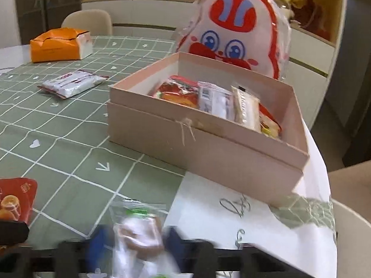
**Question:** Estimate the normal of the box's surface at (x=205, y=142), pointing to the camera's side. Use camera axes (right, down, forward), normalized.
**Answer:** x=-0.33, y=0.44, z=-0.83

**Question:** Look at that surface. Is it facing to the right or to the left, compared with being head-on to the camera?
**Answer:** to the left

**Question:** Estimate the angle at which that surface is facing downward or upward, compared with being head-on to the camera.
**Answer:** 28 deg downward

